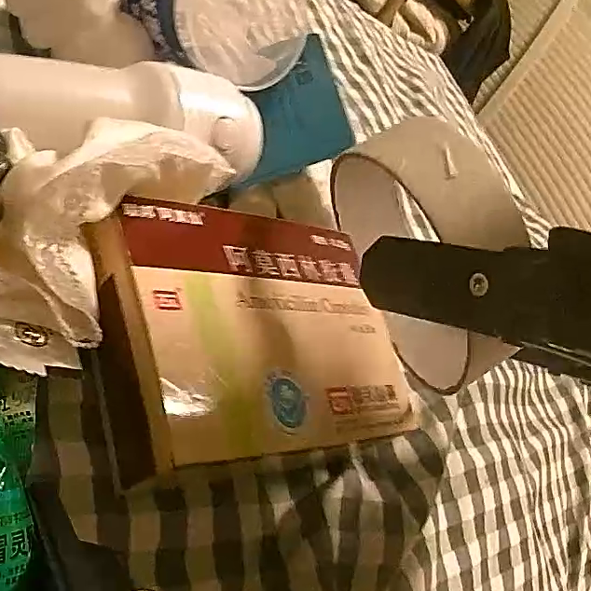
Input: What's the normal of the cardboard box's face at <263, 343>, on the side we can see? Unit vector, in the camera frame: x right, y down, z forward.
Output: [0.65, -0.48, -0.59]
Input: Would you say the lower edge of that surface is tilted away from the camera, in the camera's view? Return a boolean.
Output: false
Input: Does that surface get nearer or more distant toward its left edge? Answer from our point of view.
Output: nearer
